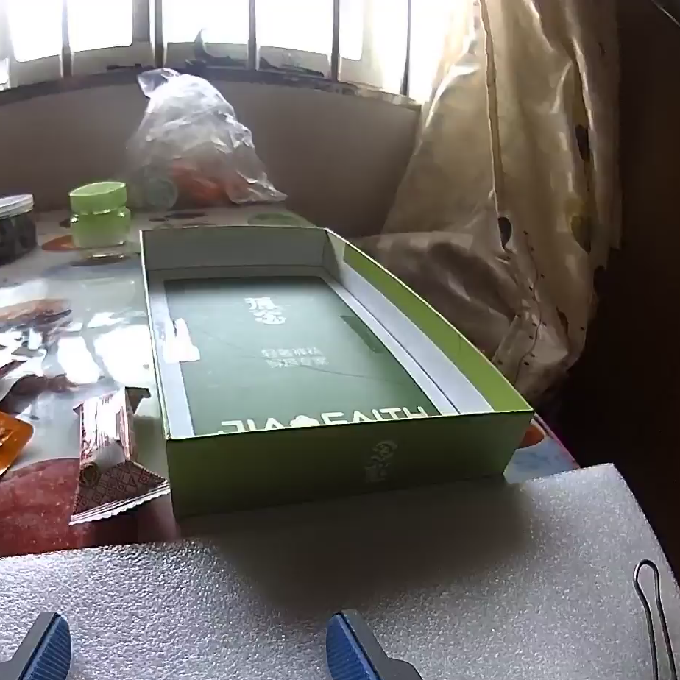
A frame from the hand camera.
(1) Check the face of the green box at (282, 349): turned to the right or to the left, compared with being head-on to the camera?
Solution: Right
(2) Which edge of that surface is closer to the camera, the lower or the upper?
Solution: Lower
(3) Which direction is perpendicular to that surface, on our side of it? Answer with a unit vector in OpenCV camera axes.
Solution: (0.17, -0.87, -0.46)
